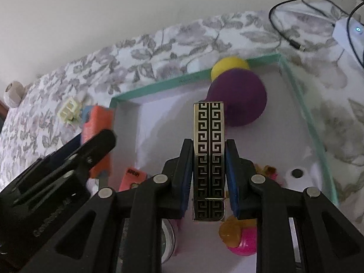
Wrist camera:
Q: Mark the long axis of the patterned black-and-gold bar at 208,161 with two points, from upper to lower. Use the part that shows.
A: 209,101 and 208,220
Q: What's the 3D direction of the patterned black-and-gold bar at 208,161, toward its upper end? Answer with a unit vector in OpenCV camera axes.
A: [0.05, -0.99, 0.16]
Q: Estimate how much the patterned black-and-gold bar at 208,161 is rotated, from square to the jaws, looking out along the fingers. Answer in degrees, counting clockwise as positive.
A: 1
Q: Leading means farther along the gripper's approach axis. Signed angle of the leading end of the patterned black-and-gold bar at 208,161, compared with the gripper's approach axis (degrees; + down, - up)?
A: -53
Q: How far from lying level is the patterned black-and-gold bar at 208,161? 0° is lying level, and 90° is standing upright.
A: 11 degrees.
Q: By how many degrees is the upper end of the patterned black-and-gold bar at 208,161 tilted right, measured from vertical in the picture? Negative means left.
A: 1
